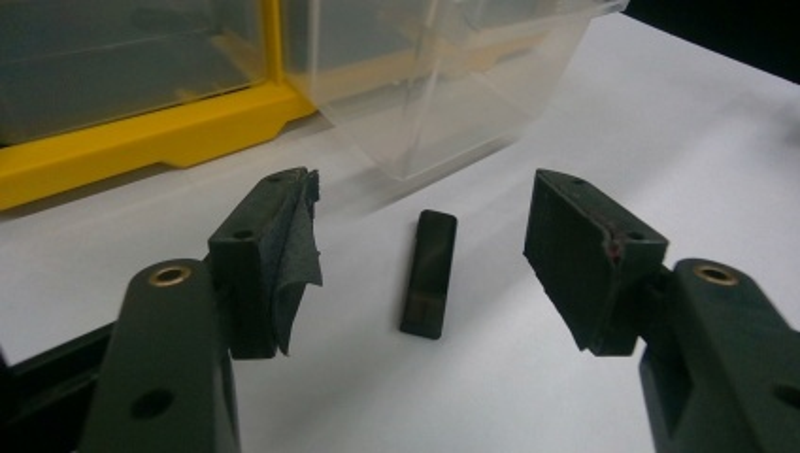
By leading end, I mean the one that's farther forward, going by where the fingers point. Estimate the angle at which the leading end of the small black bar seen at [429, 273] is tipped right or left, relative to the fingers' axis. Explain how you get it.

Ends: upper [437, 212]; lower [420, 335]
Axis, lower to upper (right, down, forward): [0.16, -0.74, 0.66]
Fingers: [0.00, -0.30, 0.95]
Result: 11 deg right

